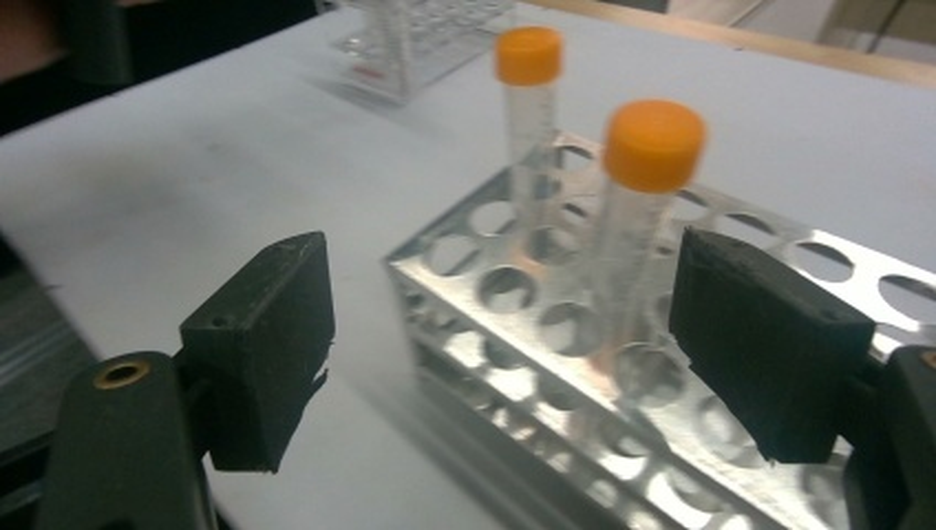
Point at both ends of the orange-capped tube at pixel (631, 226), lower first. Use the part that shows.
(601, 343) and (663, 100)

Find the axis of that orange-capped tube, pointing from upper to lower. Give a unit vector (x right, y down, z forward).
[0.07, 0.65, 0.76]

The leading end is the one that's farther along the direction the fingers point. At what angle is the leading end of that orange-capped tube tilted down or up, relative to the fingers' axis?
down by 59 degrees

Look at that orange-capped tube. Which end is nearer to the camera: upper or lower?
the upper end

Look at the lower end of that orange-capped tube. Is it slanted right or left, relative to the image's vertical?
left

